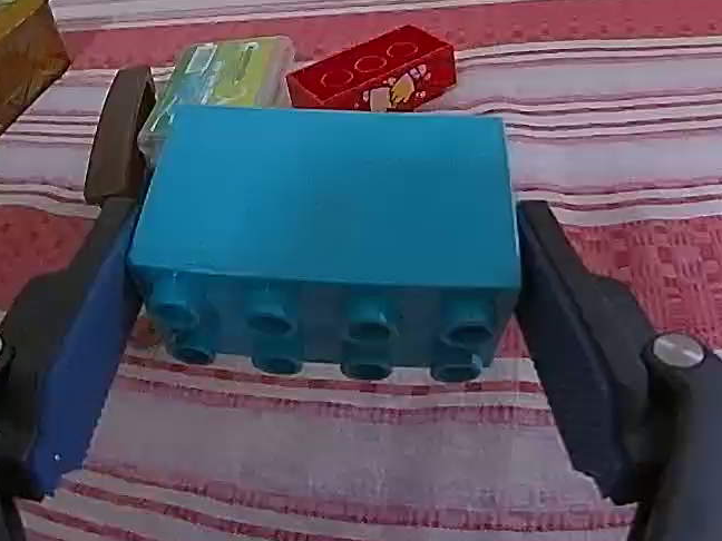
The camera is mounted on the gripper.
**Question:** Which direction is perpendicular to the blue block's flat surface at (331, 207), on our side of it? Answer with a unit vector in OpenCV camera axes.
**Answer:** (0.01, -0.53, -0.85)

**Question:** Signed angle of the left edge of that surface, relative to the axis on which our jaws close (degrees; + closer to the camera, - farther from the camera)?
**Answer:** -2

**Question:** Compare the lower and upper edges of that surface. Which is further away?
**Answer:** The upper edge

